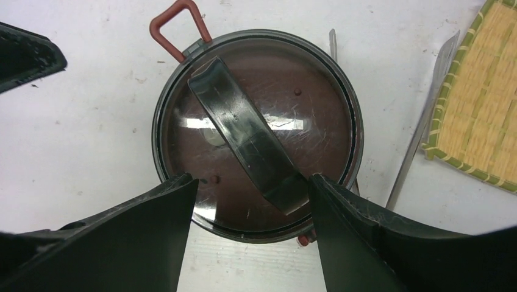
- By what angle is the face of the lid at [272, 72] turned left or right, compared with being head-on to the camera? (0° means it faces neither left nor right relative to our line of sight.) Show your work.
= Normal (right, down, forward): x=-0.13, y=0.00, z=-0.99
Result: 4 deg left
